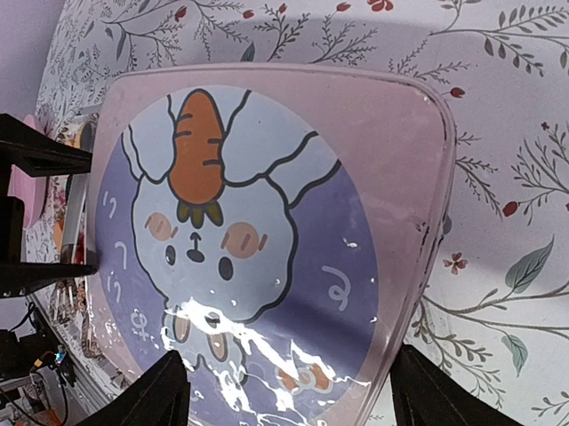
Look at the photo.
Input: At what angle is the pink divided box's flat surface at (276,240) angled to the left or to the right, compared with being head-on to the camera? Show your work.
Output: Normal (right, down, forward): (-0.45, 0.07, -0.89)
Result: 29 degrees to the left
